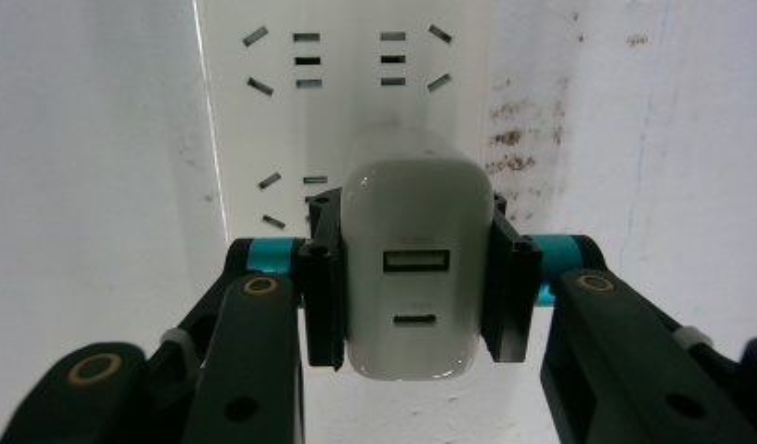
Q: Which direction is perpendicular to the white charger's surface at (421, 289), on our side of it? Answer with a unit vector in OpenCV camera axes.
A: x=0.08, y=0.30, z=-0.95
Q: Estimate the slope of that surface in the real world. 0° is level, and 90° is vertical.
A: 3 deg
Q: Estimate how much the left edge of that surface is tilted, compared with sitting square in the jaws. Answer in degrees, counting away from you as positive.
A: -3
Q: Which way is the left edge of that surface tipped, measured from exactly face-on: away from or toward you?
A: toward me
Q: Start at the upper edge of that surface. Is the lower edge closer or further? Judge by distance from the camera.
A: further
